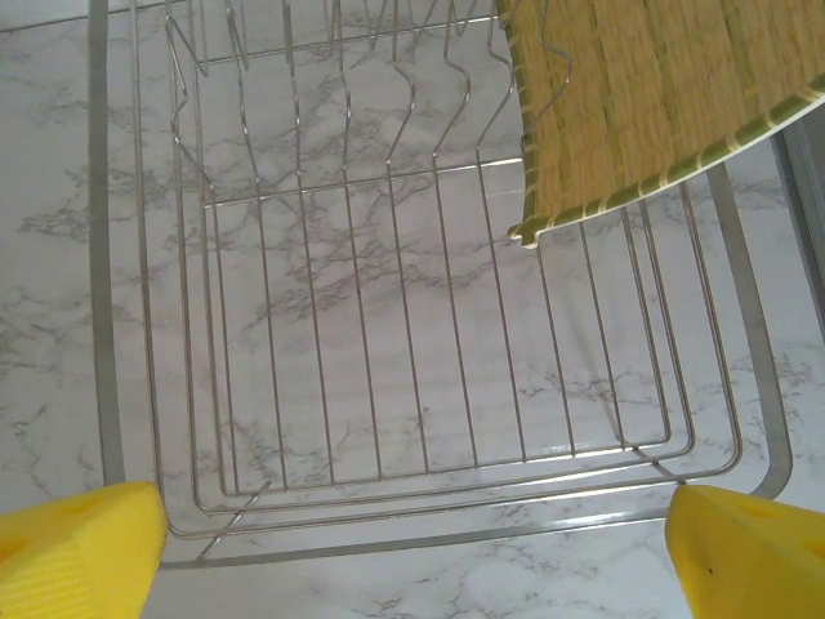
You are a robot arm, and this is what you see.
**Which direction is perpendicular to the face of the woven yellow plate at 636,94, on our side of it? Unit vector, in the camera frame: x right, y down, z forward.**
x=-0.88, y=-0.05, z=-0.47

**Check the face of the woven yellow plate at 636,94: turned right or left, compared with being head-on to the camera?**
Left

